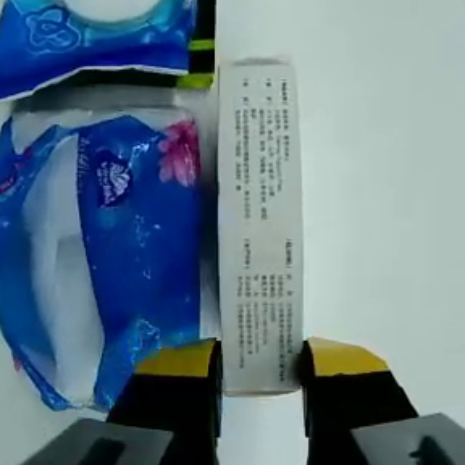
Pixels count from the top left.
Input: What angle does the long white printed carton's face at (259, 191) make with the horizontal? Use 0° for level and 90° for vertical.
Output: 8 deg
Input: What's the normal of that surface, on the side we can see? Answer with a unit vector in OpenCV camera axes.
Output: (-0.05, 0.07, -1.00)
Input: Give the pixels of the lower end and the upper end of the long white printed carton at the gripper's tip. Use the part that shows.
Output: (263, 396) and (258, 59)
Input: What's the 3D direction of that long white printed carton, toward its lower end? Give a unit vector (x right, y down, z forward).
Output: (0.02, 1.00, 0.04)
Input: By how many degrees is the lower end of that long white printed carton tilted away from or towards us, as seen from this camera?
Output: away from us by 2 deg
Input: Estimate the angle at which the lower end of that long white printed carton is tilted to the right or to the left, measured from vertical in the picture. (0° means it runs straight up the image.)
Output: to the right by 1 deg
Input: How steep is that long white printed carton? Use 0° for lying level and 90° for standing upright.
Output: 1 deg
